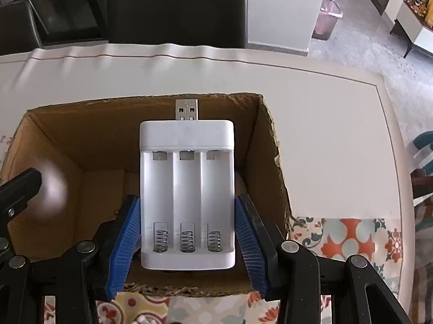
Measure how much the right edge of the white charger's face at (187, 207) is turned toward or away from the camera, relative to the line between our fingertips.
toward the camera by 2 degrees
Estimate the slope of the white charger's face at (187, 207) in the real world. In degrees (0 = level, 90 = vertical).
15 degrees
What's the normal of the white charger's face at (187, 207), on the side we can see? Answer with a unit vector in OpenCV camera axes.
[0.09, -0.14, -0.99]
